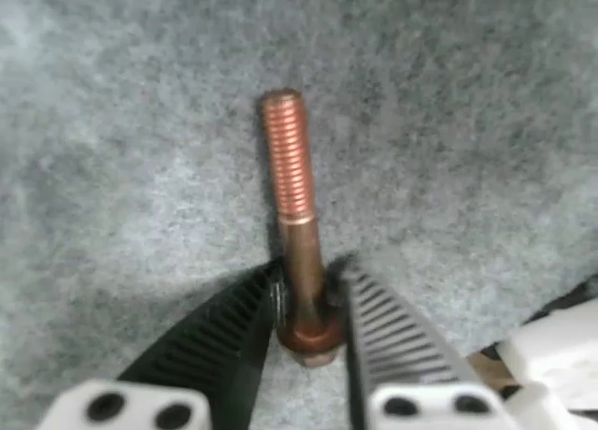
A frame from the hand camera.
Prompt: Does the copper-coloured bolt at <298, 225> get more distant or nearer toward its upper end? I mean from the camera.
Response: nearer

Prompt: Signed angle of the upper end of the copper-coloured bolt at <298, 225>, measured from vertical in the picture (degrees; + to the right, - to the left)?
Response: -7

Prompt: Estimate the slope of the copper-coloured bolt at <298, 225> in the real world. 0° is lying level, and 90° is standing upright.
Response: 4°

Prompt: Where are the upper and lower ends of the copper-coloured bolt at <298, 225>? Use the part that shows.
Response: <281, 89> and <316, 366>

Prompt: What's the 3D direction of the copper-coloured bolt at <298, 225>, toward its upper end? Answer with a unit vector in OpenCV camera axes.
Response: (-0.11, -0.88, -0.46)

